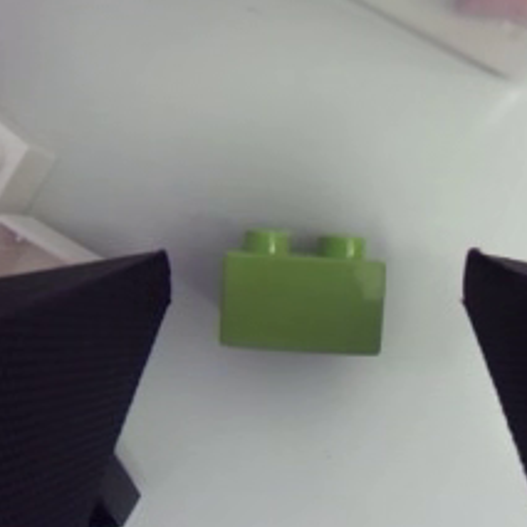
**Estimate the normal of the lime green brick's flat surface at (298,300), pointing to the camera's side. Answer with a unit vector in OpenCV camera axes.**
(-0.06, 0.08, -0.99)

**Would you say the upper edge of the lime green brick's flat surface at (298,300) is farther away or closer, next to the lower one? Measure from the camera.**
Closer.

